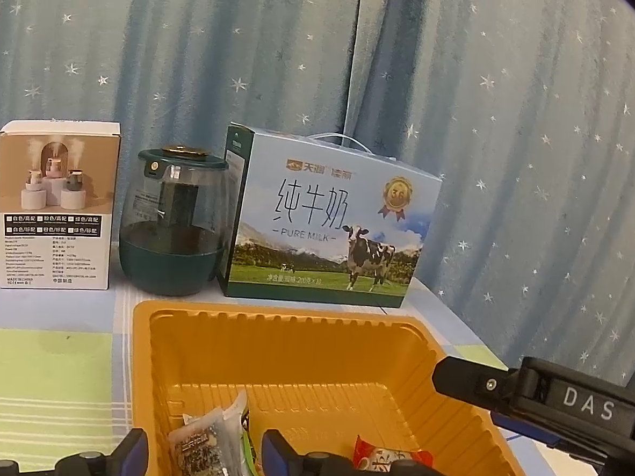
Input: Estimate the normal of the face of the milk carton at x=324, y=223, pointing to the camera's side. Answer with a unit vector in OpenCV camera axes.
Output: x=0.40, y=0.33, z=-0.86
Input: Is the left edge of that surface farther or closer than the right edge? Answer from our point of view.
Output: closer
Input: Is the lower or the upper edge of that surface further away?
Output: the lower edge
